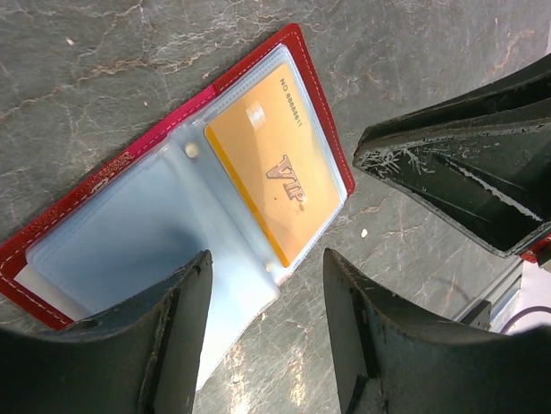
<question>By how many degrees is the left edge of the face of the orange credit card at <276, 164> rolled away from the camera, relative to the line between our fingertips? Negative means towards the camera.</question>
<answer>-43</answer>
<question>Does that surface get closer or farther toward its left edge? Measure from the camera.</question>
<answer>Closer</answer>
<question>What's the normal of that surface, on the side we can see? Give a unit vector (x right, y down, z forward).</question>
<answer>[0.69, 0.15, -0.71]</answer>
